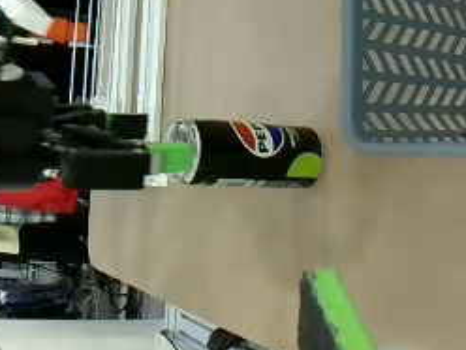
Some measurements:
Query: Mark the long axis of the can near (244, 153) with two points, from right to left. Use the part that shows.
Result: (323, 162) and (166, 144)
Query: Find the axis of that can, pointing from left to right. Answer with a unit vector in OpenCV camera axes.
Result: [0.82, 0.08, 0.56]
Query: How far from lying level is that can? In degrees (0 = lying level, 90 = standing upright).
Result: 86°.
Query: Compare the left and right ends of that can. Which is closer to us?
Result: Left.
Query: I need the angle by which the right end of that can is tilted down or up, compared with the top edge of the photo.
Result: Down by 7°.
